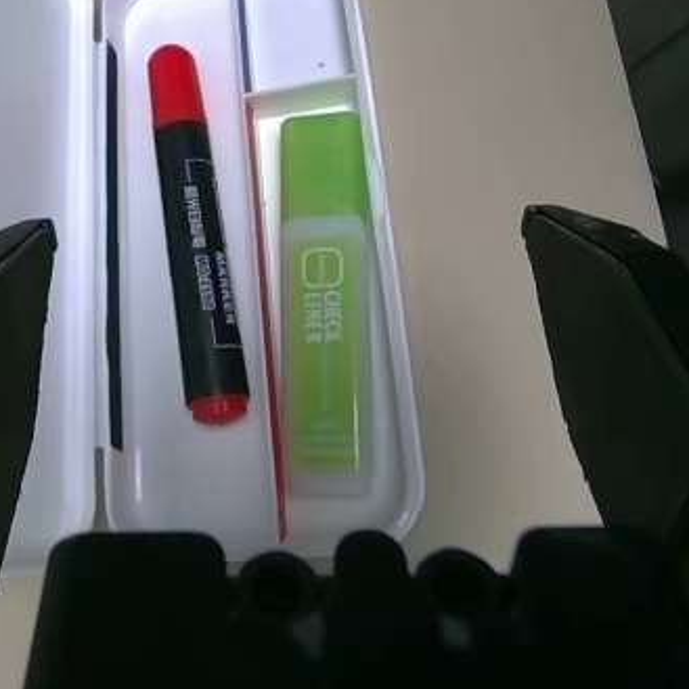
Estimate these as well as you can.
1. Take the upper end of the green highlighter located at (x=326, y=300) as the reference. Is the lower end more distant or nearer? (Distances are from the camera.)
nearer
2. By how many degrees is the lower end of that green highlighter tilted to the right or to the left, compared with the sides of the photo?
right by 2°
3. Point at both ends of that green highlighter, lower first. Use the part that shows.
(x=334, y=495) and (x=318, y=113)
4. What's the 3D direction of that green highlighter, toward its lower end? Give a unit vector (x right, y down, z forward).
[0.04, 0.98, -0.21]
